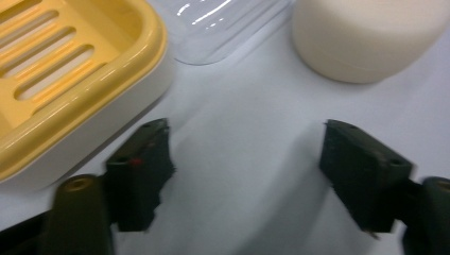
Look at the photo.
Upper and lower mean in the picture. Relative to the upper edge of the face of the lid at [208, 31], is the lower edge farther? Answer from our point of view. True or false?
false
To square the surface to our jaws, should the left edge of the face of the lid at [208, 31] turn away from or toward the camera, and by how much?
turn it away from the camera by 1°
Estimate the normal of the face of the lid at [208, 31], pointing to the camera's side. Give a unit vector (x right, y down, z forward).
x=0.01, y=-0.36, z=-0.93
